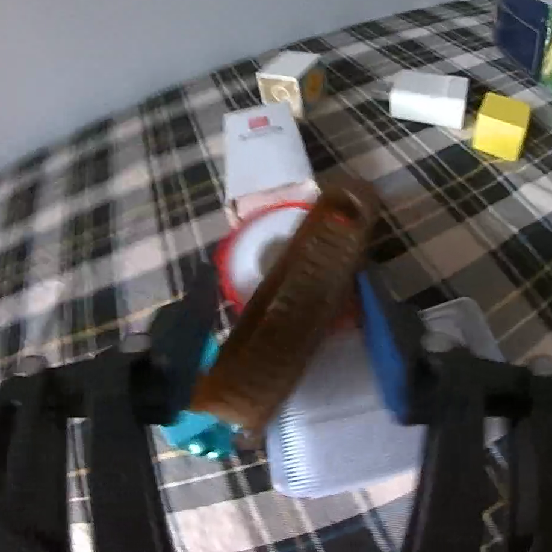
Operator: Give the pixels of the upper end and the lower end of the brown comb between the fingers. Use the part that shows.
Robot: [364, 181] and [220, 426]
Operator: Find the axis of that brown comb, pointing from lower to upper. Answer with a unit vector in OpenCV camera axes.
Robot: (0.49, -0.77, 0.42)
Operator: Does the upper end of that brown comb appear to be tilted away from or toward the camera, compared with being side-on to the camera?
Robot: away from the camera
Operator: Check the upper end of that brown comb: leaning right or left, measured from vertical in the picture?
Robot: right
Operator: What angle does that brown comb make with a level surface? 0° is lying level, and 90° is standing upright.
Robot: 3 degrees
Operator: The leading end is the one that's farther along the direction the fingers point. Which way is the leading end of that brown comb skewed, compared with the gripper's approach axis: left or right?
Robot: right
